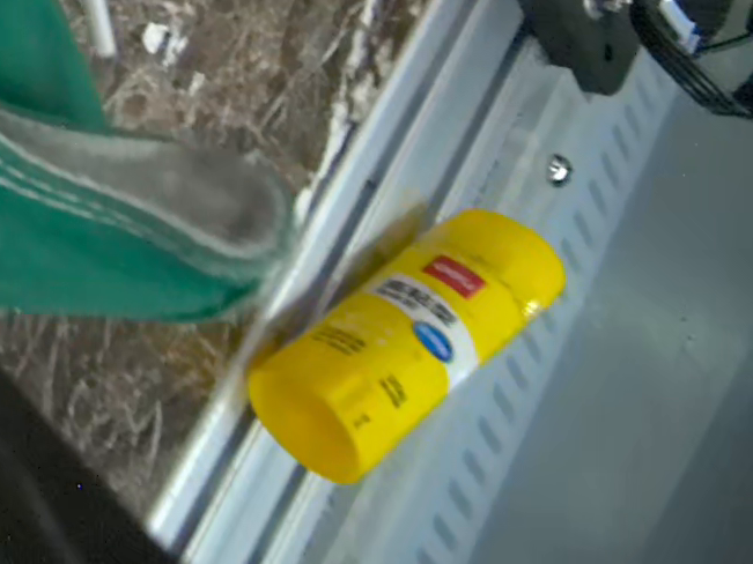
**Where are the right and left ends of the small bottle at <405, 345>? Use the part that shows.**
<533, 232> and <286, 450>

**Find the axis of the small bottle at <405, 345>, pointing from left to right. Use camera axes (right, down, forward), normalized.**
(0.50, -0.51, 0.70)

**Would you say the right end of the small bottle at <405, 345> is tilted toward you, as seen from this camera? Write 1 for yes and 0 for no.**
0

